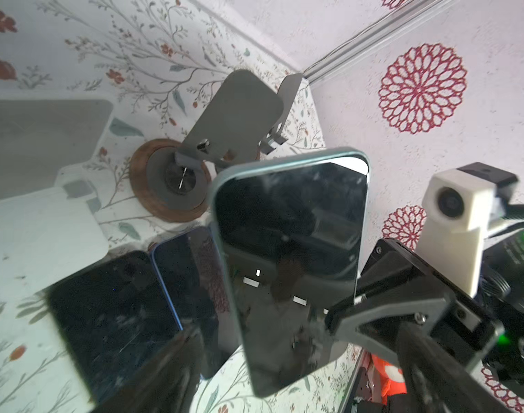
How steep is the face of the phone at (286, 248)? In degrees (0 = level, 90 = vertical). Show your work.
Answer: Normal (right, down, forward): [0.26, 0.45, -0.86]
Up: [0.71, -0.27, -0.64]
Result: 52°
